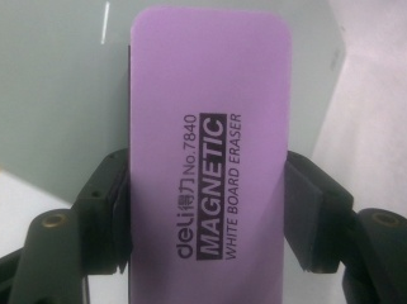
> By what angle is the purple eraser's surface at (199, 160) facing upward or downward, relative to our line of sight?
Down by 3°.
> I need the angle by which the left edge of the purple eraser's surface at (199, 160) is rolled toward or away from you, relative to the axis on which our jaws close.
Toward by 4°.
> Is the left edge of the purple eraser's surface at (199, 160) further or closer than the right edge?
Closer.
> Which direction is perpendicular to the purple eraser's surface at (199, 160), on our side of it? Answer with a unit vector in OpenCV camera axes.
(0.17, 0.03, -0.98)
